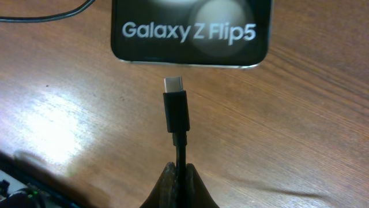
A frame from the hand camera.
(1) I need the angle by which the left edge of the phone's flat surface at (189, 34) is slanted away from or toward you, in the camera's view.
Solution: 1° toward
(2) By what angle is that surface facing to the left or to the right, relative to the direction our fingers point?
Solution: 1° left
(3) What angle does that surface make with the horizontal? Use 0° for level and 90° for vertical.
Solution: 10°
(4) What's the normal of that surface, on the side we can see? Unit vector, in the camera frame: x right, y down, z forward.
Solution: [-0.01, 0.11, -0.99]
